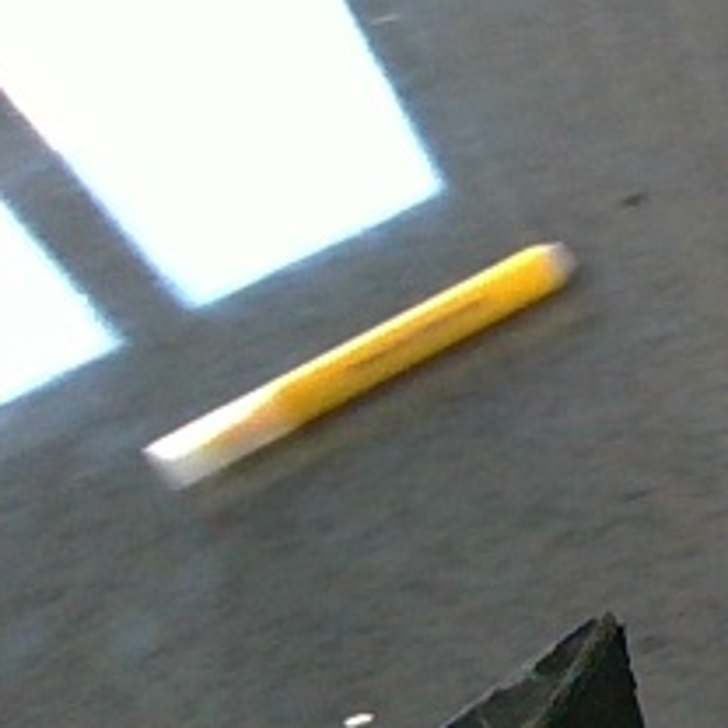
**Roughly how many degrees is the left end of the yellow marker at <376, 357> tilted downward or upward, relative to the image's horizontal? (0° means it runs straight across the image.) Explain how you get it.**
Ends: left <157, 471>; right <571, 254>
Result: Downward by 28 degrees.

